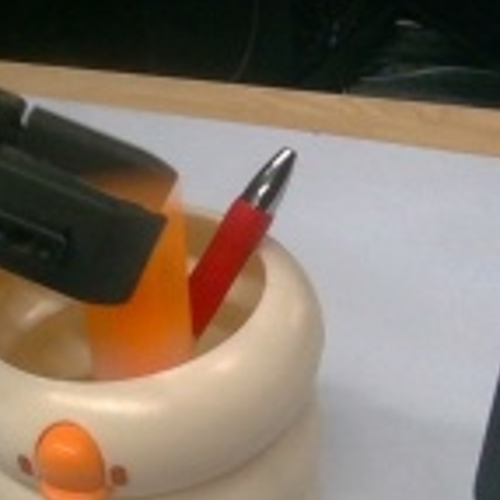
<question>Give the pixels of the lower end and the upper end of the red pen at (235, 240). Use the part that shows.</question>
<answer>(183, 328) and (289, 149)</answer>
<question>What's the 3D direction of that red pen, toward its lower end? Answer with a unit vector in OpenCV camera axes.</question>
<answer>x=-0.50, y=0.85, z=0.16</answer>
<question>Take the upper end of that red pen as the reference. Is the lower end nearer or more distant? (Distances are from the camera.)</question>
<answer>more distant</answer>
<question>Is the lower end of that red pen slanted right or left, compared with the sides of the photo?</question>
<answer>left</answer>
